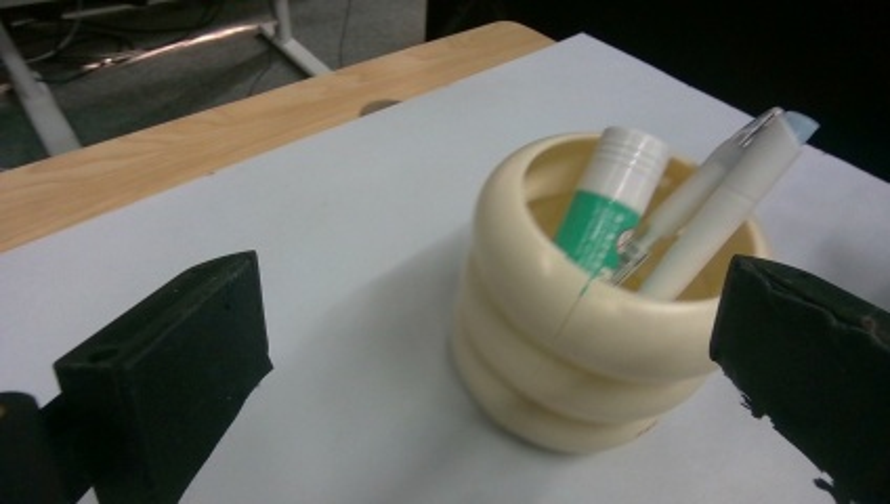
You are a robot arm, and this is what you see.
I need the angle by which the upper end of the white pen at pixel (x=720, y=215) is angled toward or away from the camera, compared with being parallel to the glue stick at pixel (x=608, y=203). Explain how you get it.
Ends: upper (x=803, y=116); lower (x=651, y=300)
Axis, lower to upper (right, down, forward): x=0.55, y=-0.81, z=-0.22
Other ends: upper (x=640, y=131); lower (x=578, y=271)
Other axis, lower to upper: x=0.40, y=-0.92, z=-0.05
Result: 5° toward
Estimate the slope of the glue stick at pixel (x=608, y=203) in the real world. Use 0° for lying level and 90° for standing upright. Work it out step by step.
Ends: upper (x=640, y=131); lower (x=578, y=271)
Axis, lower to upper (right, down, forward): x=0.40, y=-0.92, z=-0.05
Up: x=0.11, y=-0.65, z=-0.75
Result: 43°
